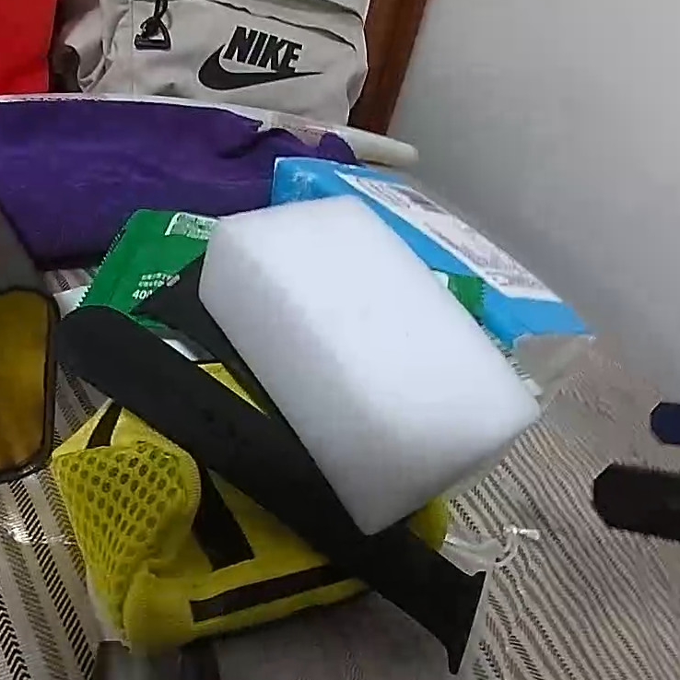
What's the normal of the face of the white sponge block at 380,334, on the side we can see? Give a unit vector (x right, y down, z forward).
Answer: x=0.34, y=-0.60, z=-0.73
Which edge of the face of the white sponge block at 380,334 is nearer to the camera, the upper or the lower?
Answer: Lower.
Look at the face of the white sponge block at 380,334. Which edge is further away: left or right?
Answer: Right.
